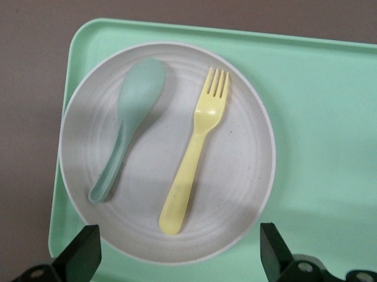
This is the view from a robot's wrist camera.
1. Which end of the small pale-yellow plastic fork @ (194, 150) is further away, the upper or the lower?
Lower.
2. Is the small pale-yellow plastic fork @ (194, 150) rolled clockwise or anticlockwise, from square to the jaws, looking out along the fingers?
Clockwise.
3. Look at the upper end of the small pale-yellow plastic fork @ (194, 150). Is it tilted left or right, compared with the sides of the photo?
Right.
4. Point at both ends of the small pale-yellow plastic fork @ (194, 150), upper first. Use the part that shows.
(223, 70) and (164, 233)
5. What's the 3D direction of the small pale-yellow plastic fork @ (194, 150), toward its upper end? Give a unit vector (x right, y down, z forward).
(0.33, -0.93, -0.17)
